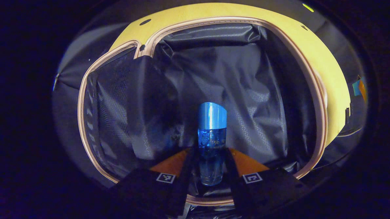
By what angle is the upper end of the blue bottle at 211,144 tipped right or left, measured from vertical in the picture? right by 3°
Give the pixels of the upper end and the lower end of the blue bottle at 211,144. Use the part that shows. 213,102 and 209,185
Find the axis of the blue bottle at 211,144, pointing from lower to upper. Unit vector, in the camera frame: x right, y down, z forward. [0.05, -1.00, -0.01]
